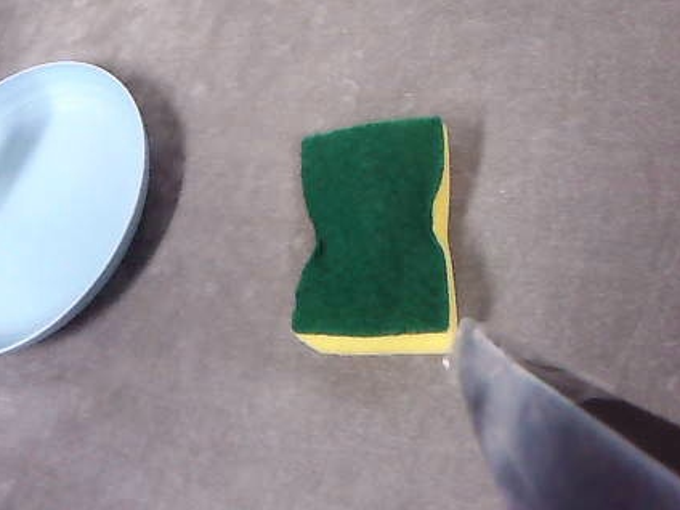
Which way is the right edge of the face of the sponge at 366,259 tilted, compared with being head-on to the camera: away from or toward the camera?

toward

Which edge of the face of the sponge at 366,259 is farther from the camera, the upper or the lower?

upper

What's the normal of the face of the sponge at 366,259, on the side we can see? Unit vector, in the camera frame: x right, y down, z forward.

x=-0.33, y=-0.29, z=-0.90

